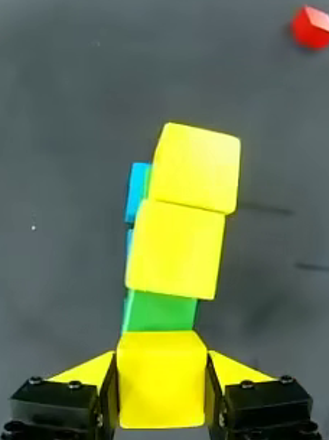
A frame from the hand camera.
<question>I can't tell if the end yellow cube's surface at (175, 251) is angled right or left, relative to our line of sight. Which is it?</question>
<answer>right</answer>
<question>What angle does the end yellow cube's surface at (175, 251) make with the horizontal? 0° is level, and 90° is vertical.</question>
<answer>0°</answer>
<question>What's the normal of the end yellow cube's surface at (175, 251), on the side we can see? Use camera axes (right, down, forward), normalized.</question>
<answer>(0.13, -0.16, -0.98)</answer>
